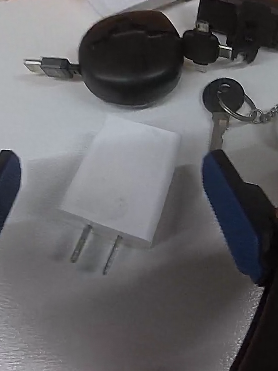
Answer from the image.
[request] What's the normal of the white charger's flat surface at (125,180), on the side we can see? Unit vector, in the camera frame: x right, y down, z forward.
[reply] (0.09, -0.35, -0.93)
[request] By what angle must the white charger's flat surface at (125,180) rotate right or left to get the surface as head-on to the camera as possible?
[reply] Turn it left by 3 degrees.
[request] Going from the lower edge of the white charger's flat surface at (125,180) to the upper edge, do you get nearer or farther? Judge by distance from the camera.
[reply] Farther.
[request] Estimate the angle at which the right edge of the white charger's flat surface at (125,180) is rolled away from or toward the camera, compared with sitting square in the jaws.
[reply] 0 degrees.
